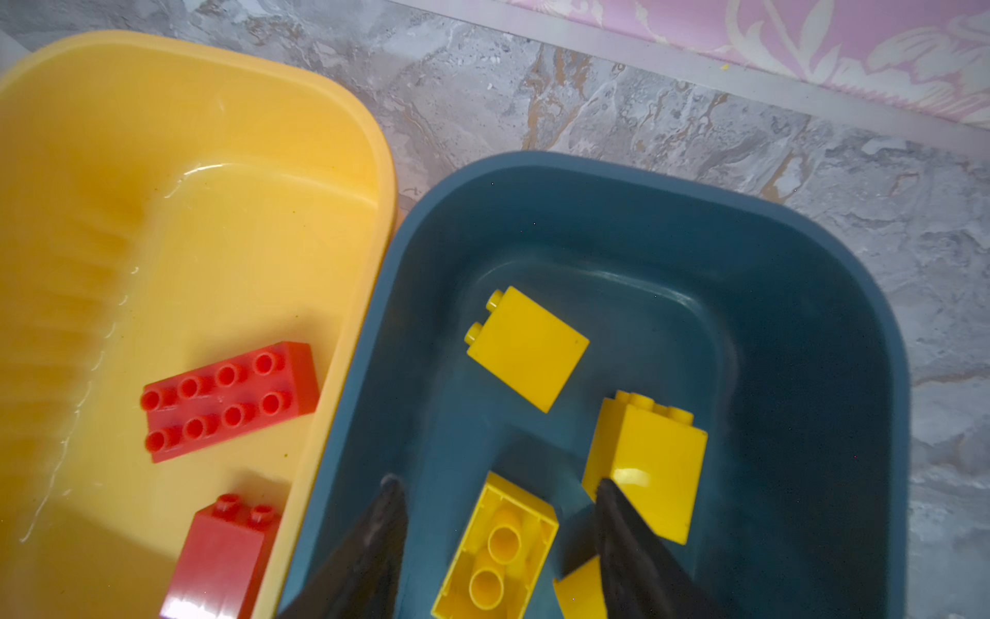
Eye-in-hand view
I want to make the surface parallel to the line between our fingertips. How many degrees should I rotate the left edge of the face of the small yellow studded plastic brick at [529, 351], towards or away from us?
turn it 2° towards us
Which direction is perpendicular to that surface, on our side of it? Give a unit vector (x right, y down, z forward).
x=-0.04, y=-0.16, z=-0.99
